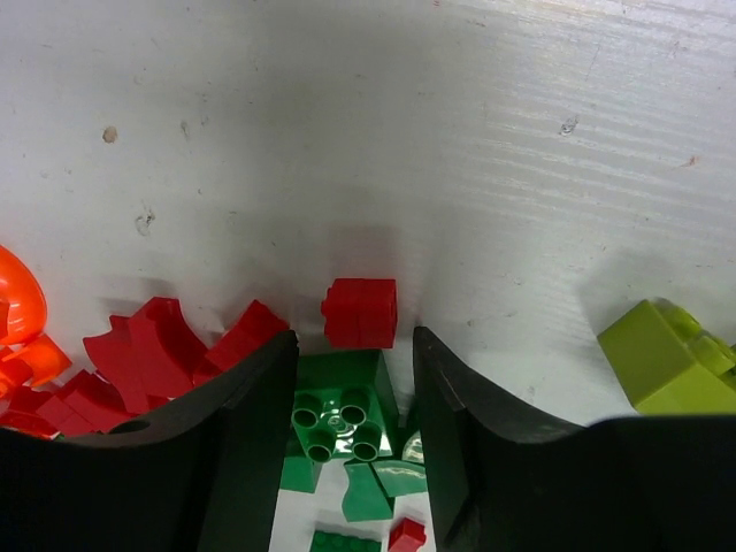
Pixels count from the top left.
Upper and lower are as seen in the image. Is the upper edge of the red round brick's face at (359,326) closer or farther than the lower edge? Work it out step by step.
Normal (right, down, forward): [-0.15, 0.45, -0.88]
Result: closer
